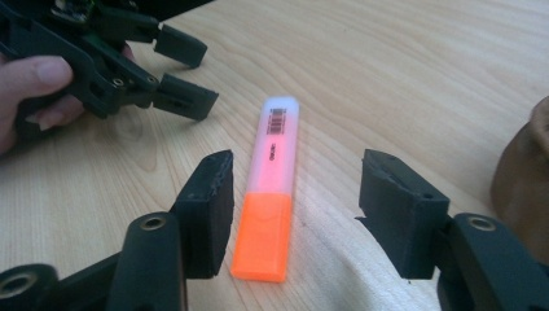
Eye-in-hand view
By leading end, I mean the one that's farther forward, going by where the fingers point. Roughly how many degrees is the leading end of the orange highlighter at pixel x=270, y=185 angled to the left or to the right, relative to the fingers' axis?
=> 8° to the right
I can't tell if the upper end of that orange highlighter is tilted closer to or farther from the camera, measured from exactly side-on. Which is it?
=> farther from the camera
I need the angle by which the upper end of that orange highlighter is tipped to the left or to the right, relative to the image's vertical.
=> 8° to the right
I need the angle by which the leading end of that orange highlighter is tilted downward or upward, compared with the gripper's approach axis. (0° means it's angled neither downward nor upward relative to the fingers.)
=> 34° upward
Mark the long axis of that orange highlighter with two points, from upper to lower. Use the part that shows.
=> x=283, y=96 and x=257, y=280
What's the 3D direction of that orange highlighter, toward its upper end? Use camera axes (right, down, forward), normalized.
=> x=0.11, y=-0.78, z=0.61
